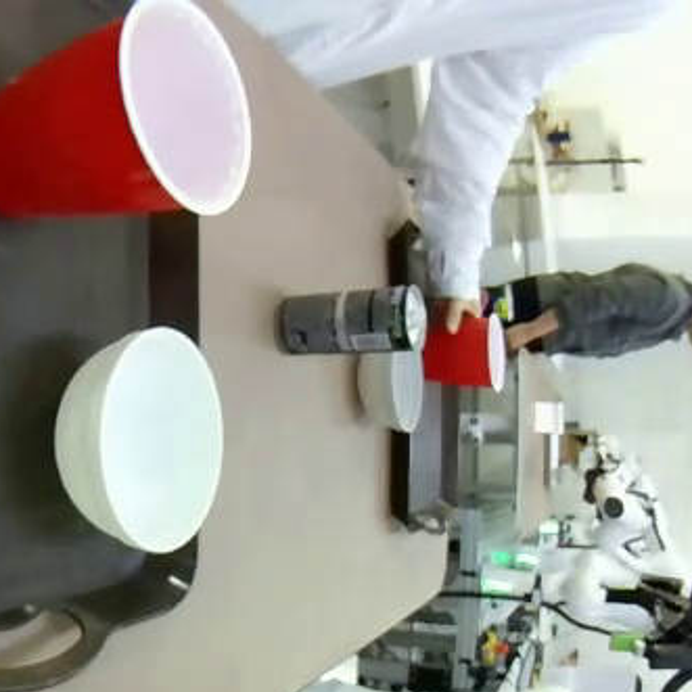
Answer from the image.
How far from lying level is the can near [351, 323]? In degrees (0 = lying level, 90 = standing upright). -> 87 degrees
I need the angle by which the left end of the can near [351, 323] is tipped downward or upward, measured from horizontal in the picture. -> 5 degrees down
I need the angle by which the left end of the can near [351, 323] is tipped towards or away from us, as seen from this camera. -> 21 degrees away
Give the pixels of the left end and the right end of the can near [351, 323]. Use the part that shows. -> [277, 330] and [425, 317]
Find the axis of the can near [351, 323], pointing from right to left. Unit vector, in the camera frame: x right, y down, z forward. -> x=-0.93, y=0.08, z=0.37
